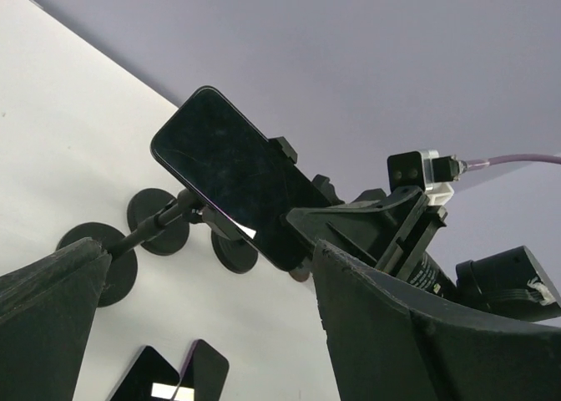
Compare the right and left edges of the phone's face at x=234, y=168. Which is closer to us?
left

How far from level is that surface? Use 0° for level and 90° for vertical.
39 degrees

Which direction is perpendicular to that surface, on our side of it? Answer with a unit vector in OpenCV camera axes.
[0.41, -0.05, -0.91]

